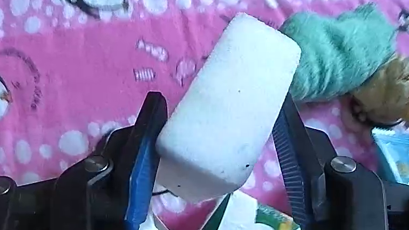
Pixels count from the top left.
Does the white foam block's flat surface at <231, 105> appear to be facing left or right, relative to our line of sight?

Right.

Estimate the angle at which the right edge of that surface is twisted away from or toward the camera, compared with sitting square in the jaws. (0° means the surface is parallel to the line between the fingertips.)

7 degrees away.

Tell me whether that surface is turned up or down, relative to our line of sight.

Up.

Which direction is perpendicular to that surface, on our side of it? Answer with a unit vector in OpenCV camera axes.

(0.10, -0.41, -0.91)

